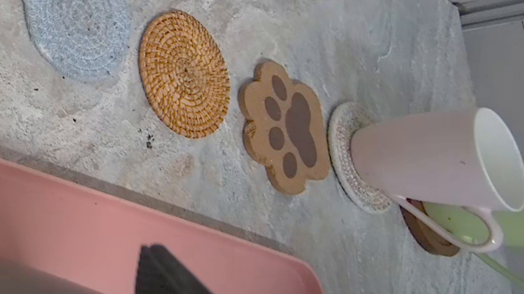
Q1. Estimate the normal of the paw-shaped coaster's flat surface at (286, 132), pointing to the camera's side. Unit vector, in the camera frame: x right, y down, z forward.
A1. [0.83, -0.08, -0.55]

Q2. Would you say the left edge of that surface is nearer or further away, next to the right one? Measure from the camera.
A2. nearer

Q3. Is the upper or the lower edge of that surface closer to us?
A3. lower

